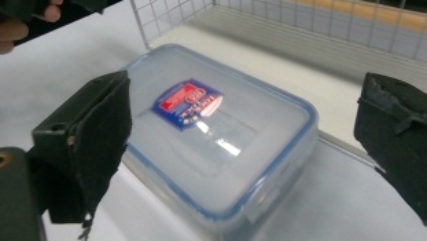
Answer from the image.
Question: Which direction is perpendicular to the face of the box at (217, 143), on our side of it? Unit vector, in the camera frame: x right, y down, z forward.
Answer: x=-0.11, y=-0.68, z=-0.73

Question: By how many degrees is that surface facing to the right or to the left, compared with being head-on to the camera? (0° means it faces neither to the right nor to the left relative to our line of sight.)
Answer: To the left by 7 degrees

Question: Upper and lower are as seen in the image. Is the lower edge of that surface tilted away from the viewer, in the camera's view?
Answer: No

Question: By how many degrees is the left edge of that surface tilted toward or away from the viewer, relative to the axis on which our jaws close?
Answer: Away from the viewer by 7 degrees

